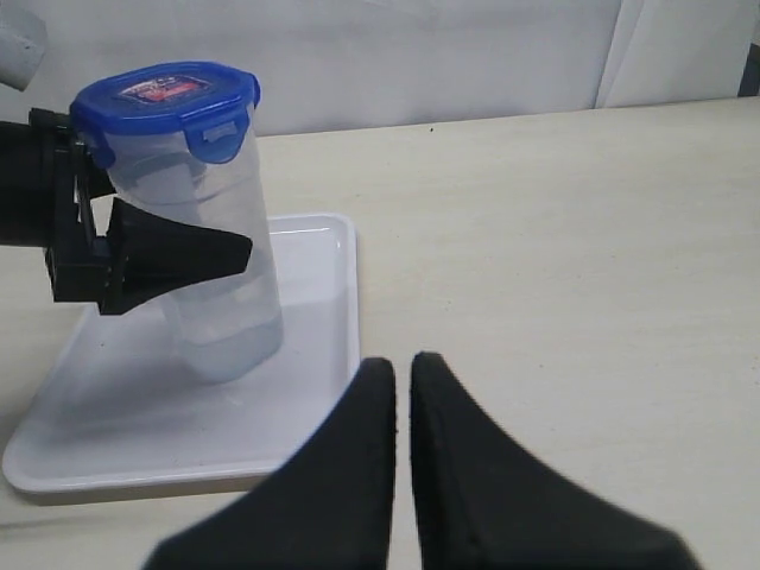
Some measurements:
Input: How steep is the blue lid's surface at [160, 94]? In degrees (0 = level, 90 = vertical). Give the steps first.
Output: Normal (right, down, forward): x=-0.04, y=-0.79, z=-0.61
Up: x=-0.05, y=-0.79, z=-0.61
Result: 0 degrees
